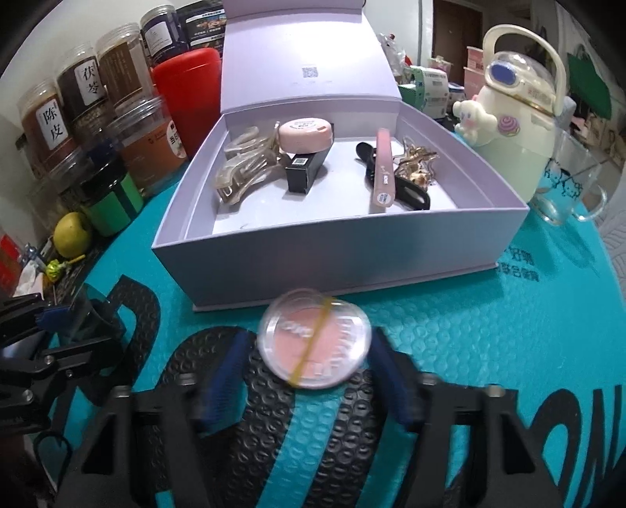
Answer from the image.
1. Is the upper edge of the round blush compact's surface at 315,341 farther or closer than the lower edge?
Farther.
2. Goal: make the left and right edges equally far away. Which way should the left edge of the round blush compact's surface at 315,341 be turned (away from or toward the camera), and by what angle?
Turn it 6 degrees toward the camera.
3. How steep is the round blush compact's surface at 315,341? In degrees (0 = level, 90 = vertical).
6 degrees.
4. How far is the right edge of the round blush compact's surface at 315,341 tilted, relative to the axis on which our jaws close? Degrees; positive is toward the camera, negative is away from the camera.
7
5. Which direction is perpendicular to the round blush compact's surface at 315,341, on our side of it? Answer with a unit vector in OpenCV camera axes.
[-0.11, -0.55, -0.82]
